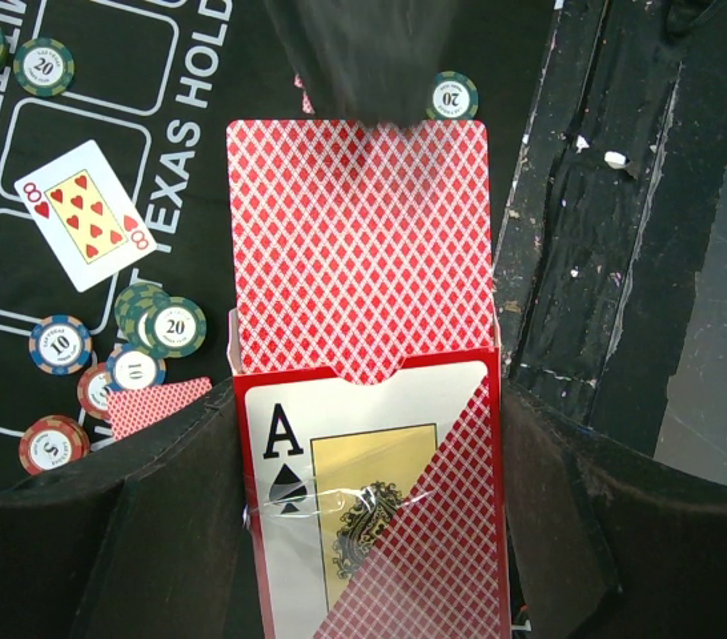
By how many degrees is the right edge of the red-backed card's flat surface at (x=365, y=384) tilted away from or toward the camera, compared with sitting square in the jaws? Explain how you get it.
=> Normal (right, down, forward): [0.10, 0.06, -0.99]
Line between the fingertips: [1.00, 0.01, -0.03]
Result: away from the camera by 8°
